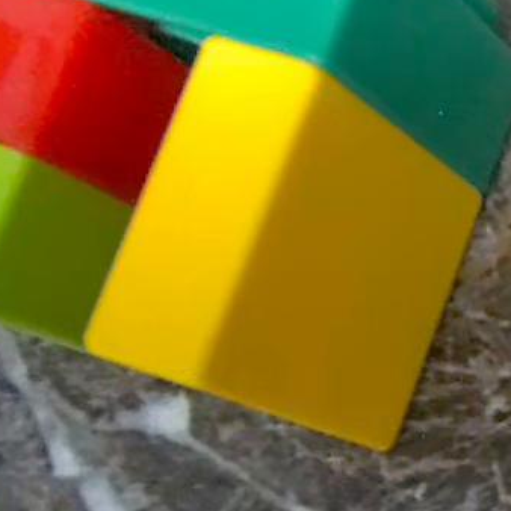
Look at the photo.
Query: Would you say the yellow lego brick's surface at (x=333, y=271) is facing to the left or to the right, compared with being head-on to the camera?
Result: Right.
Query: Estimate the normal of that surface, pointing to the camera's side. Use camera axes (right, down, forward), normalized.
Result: (0.65, 0.19, -0.73)
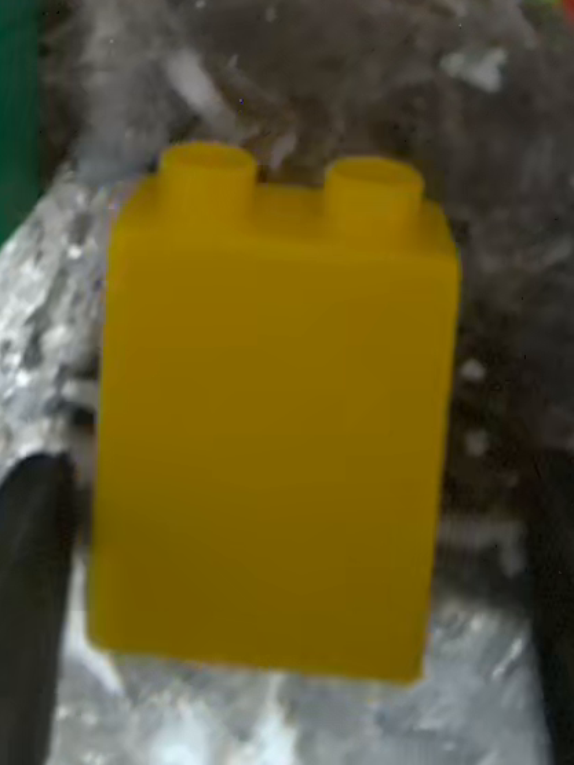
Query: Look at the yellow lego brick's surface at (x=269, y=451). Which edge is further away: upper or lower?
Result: Lower.
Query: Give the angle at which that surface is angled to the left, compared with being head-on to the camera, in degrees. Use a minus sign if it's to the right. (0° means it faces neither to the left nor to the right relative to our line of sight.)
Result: 6
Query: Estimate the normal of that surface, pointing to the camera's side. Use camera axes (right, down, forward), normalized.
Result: (-0.07, 0.41, -0.91)
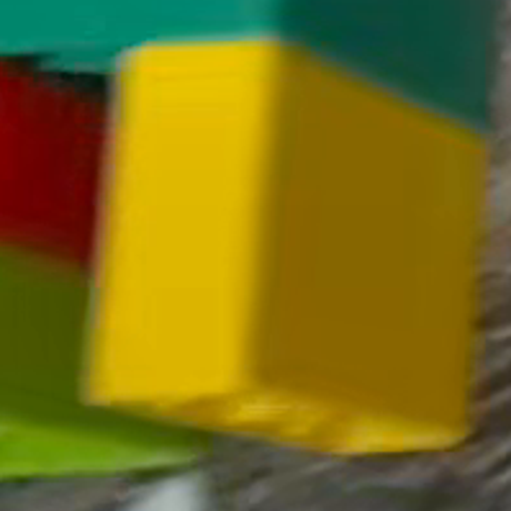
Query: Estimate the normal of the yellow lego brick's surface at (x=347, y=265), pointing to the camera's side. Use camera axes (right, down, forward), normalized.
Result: (0.76, -0.09, -0.65)
